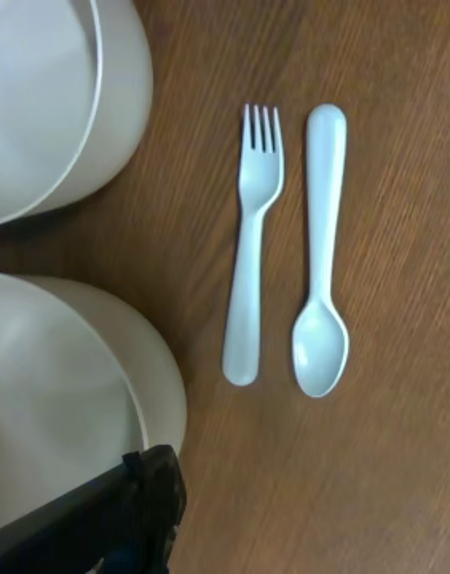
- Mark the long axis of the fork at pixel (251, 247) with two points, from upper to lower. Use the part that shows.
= (268, 107) and (235, 385)
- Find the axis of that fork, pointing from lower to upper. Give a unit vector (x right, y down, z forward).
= x=0.10, y=-0.97, z=-0.22
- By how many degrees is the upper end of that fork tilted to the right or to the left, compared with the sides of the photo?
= 7° right
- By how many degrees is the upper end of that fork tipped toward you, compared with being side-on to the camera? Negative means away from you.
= 9
